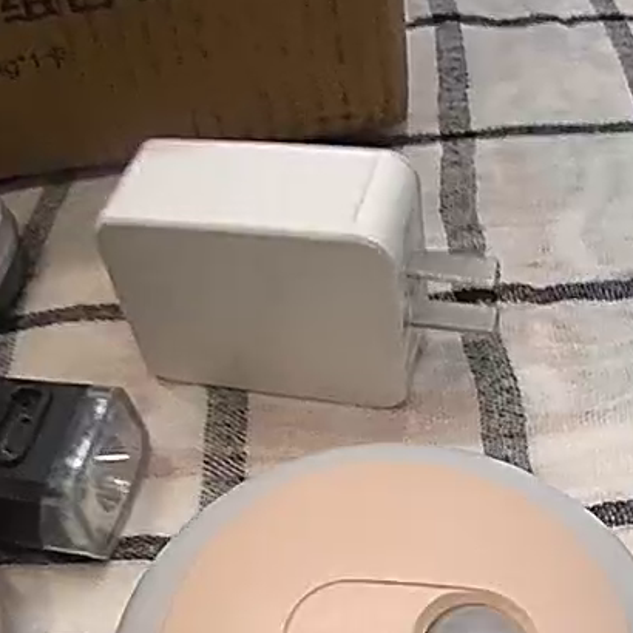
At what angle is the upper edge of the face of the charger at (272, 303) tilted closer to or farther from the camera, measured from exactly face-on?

48° closer to the camera

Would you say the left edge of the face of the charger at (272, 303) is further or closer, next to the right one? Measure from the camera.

further

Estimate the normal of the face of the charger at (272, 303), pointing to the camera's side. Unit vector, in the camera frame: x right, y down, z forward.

[-0.24, 0.72, -0.65]

